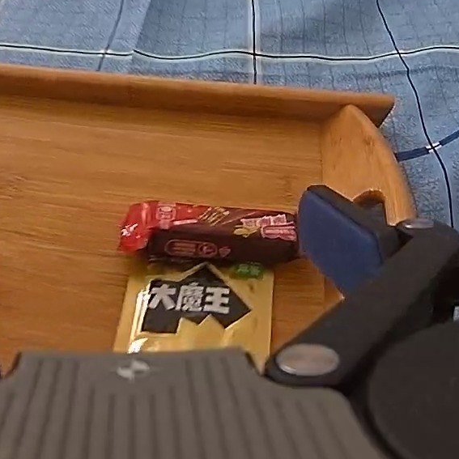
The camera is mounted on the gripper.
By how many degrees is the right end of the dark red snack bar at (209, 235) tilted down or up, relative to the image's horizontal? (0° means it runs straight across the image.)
3° down

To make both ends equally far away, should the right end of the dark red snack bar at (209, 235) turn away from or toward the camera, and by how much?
turn it 2° toward the camera

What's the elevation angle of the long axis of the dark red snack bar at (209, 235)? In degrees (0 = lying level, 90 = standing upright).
3°

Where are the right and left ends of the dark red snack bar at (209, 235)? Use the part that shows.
(299, 239) and (120, 228)

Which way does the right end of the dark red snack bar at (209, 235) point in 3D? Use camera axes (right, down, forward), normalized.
(1.00, 0.06, 0.07)

